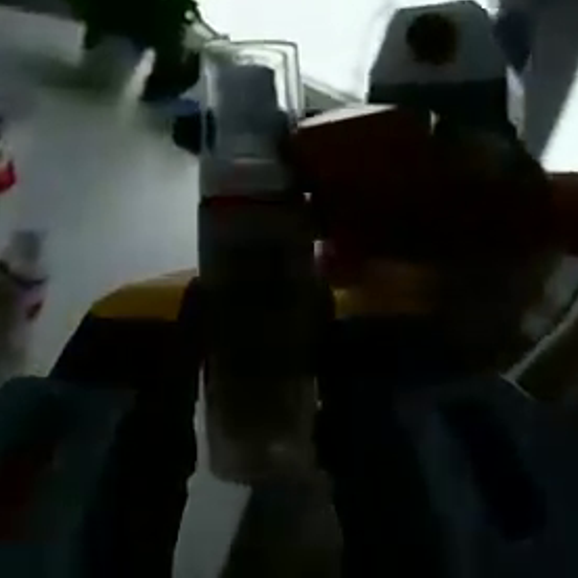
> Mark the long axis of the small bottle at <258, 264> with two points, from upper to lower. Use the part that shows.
<244, 42> and <271, 481>
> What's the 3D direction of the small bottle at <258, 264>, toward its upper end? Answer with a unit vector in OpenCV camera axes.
[-0.07, -0.99, -0.09]
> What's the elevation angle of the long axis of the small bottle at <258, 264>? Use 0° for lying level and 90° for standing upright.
50°
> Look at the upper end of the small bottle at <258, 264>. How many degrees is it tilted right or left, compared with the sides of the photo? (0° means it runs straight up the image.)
4° left
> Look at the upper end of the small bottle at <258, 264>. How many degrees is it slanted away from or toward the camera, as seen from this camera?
3° toward the camera
